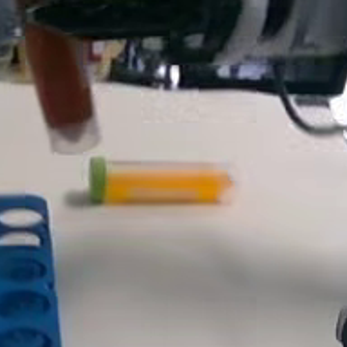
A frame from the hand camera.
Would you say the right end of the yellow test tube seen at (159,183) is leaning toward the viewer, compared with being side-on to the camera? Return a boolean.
false
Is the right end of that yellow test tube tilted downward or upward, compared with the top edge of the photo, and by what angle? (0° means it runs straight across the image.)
0°
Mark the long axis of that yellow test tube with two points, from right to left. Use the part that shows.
(232,184) and (88,183)
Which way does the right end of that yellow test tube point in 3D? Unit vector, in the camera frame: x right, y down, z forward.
(0.96, 0.02, 0.26)
